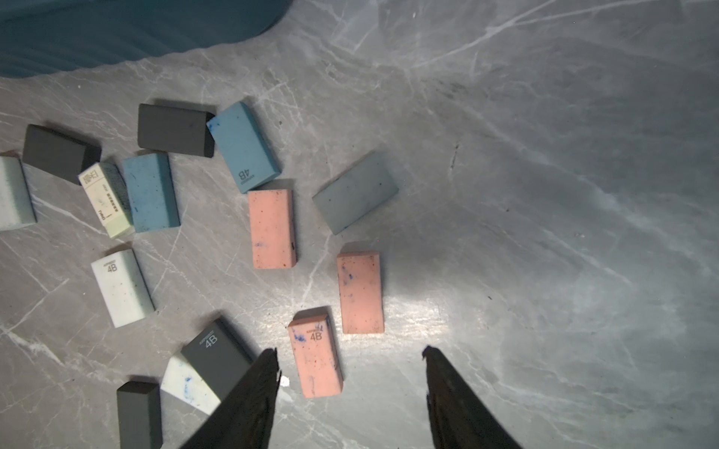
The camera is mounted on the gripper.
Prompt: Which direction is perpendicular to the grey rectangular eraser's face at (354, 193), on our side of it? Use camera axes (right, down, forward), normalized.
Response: (-0.08, 0.12, -0.99)

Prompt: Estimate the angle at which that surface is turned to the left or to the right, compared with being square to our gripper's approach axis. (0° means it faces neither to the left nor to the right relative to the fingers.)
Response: left by 6 degrees

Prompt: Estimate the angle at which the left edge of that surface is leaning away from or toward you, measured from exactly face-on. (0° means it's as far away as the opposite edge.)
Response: away by 5 degrees

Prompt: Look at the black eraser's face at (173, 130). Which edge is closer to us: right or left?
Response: right

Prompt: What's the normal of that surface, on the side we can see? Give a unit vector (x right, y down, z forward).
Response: (-0.09, 0.13, -0.99)

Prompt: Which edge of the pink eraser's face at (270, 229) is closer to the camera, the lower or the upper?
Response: upper

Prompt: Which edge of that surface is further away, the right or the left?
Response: left

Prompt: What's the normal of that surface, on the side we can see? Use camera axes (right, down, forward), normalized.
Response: (-0.08, 0.11, -0.99)

